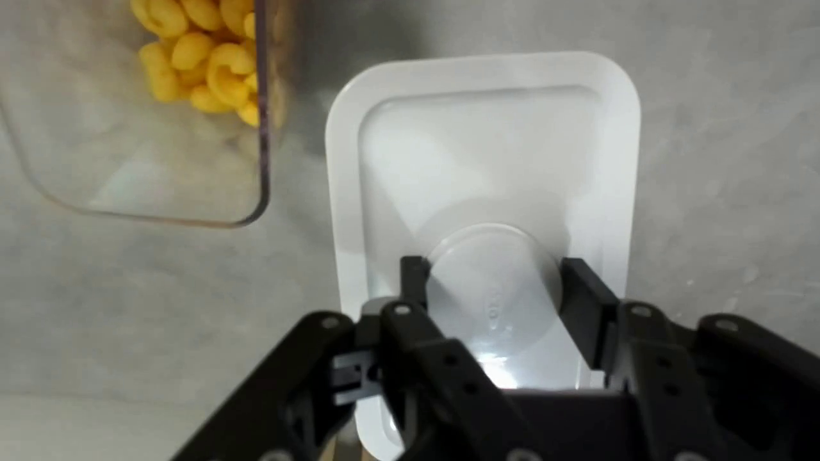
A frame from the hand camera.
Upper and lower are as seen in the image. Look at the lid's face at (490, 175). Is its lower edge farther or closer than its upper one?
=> Farther
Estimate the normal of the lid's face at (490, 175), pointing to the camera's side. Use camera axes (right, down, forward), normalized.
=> x=0.05, y=0.32, z=-0.94
